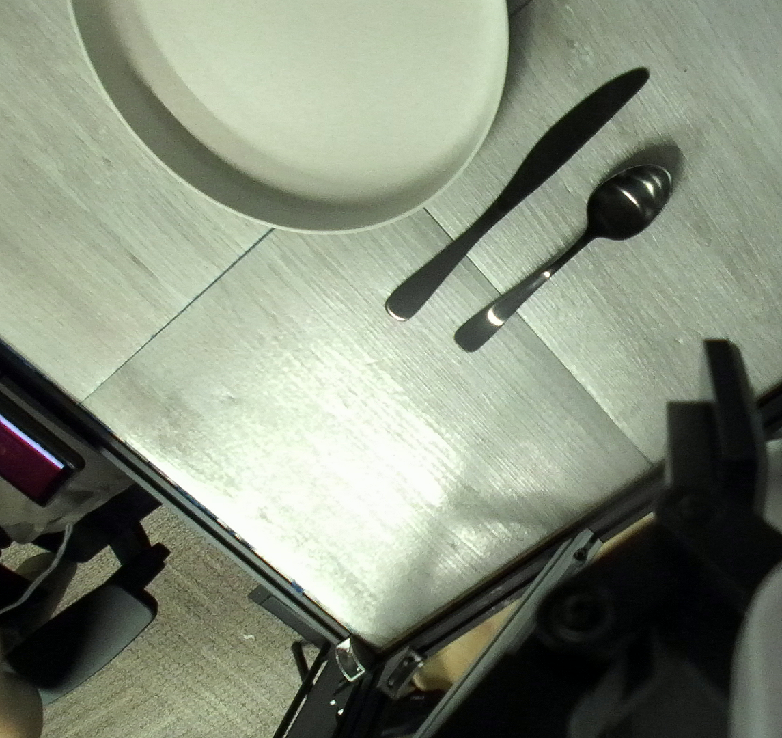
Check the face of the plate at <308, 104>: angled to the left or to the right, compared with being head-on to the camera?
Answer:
left
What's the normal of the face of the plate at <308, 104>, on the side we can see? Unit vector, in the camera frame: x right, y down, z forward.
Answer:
x=-0.29, y=0.39, z=-0.87
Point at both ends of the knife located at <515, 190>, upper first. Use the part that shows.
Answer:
<641, 63> and <391, 315>
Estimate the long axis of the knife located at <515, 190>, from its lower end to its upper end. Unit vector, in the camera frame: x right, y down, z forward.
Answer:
x=0.60, y=-0.63, z=-0.49
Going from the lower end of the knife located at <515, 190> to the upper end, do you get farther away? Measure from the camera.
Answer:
no
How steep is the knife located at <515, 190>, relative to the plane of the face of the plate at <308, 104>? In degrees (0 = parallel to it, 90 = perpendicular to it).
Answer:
1°
